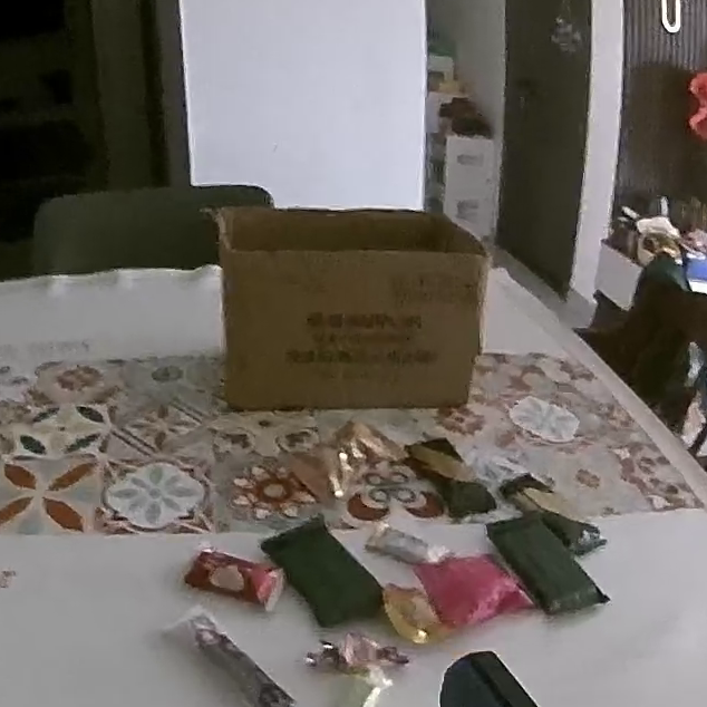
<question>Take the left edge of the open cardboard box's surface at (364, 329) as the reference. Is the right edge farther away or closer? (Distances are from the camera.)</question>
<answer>farther away</answer>
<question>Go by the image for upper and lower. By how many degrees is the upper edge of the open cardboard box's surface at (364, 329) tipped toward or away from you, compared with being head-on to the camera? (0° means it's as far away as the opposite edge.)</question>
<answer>26 deg toward</answer>
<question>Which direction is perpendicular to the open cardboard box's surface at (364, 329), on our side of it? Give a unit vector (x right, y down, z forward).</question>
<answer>[0.17, 0.46, -0.87]</answer>
